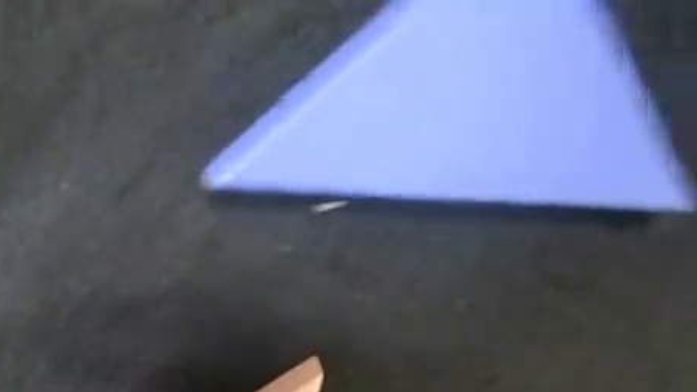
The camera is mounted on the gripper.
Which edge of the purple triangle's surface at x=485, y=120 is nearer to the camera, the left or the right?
the left edge
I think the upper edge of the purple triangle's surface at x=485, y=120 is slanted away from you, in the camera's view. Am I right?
nope
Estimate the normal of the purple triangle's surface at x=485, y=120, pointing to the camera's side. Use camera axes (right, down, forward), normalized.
x=0.17, y=0.36, z=-0.92
